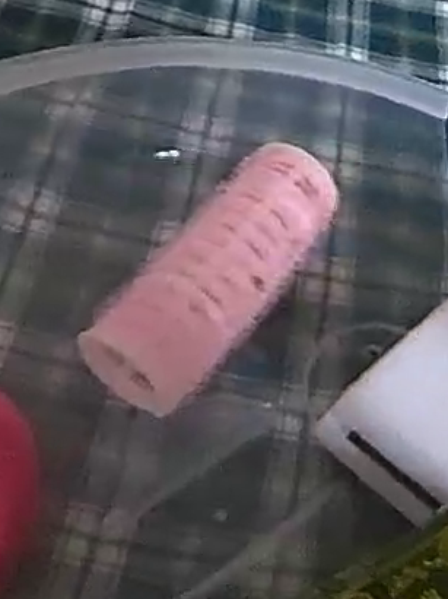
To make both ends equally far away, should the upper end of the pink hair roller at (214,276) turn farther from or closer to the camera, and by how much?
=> Turn it closer to the camera by 28°.
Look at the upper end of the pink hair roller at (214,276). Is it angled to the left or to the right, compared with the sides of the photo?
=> Right.
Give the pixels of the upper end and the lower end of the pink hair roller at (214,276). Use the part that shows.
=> (310,153) and (112,394)
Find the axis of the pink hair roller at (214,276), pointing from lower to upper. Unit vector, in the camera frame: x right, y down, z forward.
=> [0.54, -0.71, 0.45]
